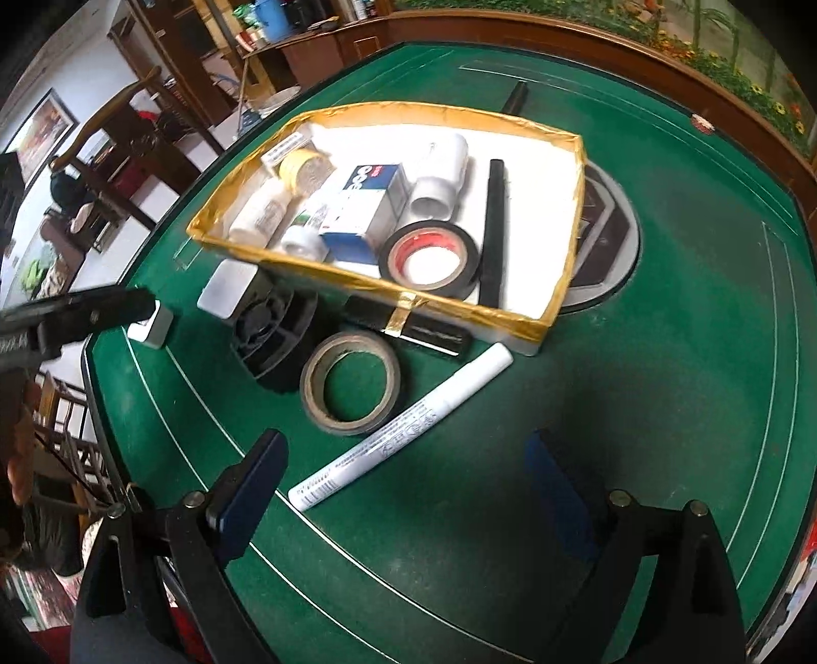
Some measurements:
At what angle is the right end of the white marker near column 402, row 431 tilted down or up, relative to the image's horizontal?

up by 36 deg

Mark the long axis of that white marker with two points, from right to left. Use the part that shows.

column 507, row 349 and column 292, row 505

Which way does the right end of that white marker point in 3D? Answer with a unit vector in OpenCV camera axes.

x=0.80, y=-0.59, z=0.11

